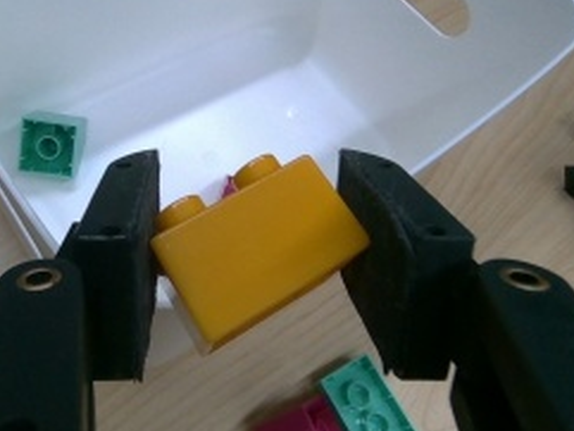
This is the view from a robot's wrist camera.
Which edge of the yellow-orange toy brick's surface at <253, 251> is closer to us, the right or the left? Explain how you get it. Normal (right, down, forward): x=0.23, y=-0.31, z=-0.92
Result: Left.
